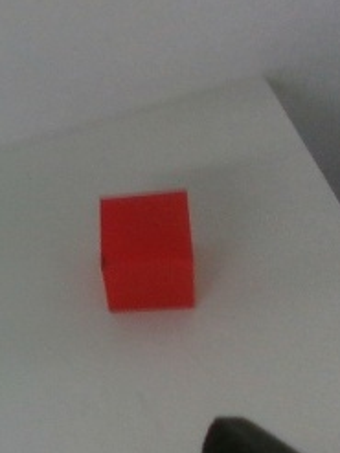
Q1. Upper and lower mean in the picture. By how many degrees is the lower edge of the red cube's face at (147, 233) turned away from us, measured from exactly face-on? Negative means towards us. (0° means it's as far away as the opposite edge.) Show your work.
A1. Normal (right, down, forward): x=-0.03, y=-0.64, z=-0.77
Result: -39

